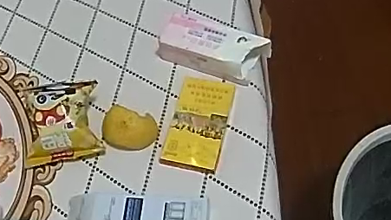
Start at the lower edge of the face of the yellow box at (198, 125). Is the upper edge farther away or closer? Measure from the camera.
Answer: farther away
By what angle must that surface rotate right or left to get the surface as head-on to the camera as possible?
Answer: turn it 4° right
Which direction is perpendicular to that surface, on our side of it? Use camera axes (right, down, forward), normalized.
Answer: [-0.06, -0.55, -0.84]
